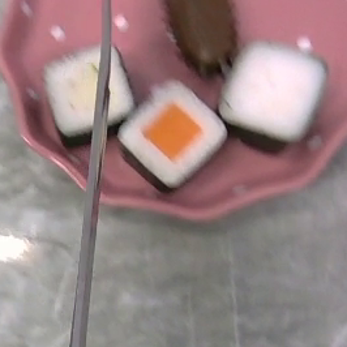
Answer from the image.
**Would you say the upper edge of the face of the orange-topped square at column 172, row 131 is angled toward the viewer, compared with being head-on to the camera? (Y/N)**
N

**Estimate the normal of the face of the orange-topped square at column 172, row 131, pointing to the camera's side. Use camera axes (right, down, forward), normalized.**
x=0.09, y=-0.27, z=-0.96

